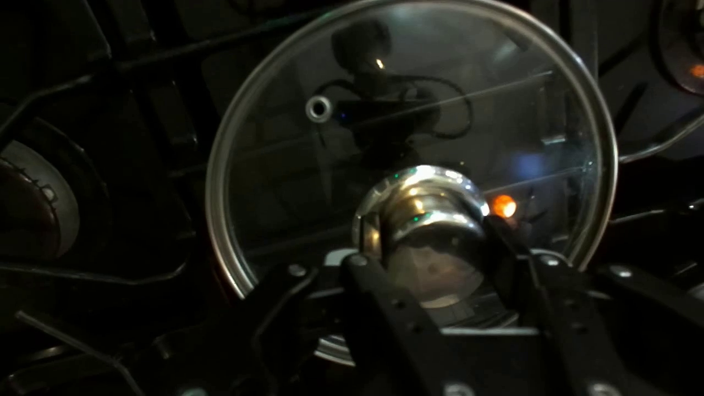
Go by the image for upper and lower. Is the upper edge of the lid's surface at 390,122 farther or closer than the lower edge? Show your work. Normal (right, down, forward): (0.06, 0.45, -0.89)
Result: closer
